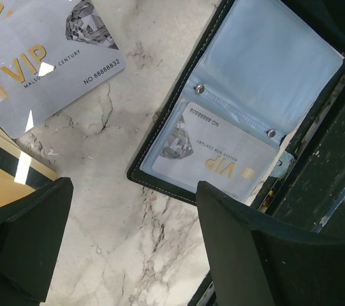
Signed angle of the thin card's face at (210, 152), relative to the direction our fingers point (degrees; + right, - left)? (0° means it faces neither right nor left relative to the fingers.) 5
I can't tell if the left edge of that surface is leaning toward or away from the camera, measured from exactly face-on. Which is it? Toward the camera.
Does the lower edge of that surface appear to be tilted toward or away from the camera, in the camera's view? Away from the camera.
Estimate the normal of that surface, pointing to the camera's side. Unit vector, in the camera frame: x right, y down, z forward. [0.18, 0.50, -0.85]
